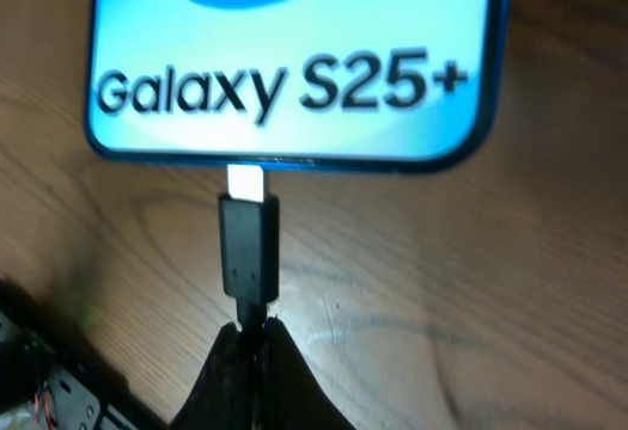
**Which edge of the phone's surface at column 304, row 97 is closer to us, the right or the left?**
the right edge

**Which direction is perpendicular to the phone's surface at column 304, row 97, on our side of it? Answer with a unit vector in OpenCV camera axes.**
x=-0.17, y=0.06, z=-0.98

